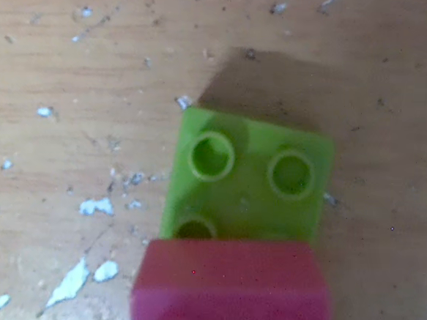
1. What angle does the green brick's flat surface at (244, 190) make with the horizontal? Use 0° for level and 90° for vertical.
2°
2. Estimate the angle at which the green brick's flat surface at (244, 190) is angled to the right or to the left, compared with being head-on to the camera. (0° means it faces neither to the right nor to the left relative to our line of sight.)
1° left
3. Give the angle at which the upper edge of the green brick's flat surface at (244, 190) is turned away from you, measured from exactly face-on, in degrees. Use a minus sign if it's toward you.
-13
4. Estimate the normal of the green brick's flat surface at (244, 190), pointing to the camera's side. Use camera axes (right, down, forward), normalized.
x=-0.07, y=0.18, z=-0.98
